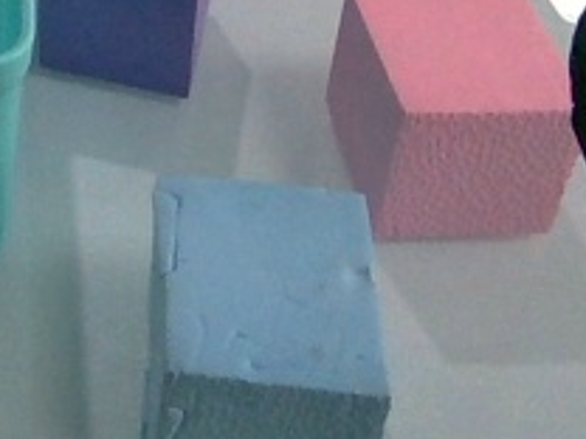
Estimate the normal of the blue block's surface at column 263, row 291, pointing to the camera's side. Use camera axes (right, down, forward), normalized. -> x=0.15, y=-0.62, z=-0.77
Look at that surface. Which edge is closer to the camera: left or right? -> the left edge
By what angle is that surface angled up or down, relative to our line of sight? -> 36 degrees up
